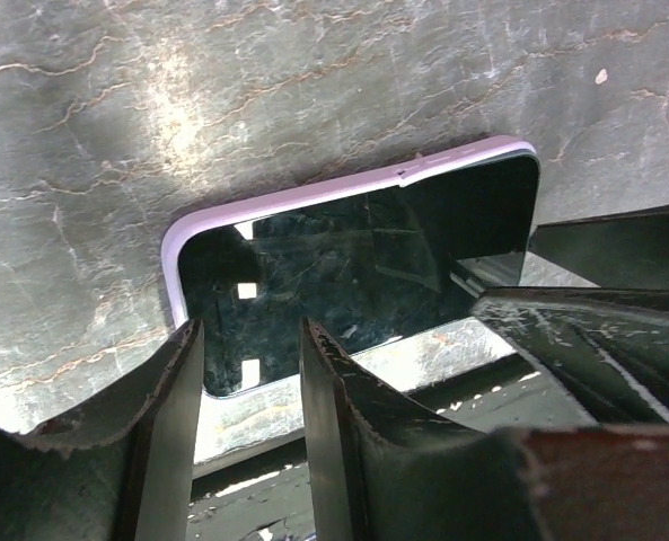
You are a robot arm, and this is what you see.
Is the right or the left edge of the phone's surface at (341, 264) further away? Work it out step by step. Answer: Normal (right, down, forward): x=0.50, y=0.43, z=-0.75
Result: the right edge
